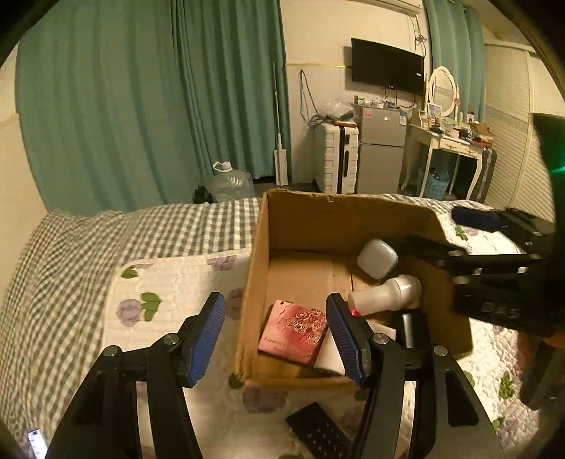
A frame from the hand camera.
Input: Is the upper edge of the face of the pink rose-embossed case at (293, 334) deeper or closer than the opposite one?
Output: Deeper
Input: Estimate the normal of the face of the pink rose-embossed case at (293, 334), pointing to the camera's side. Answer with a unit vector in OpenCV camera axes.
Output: [-0.02, -0.61, -0.79]
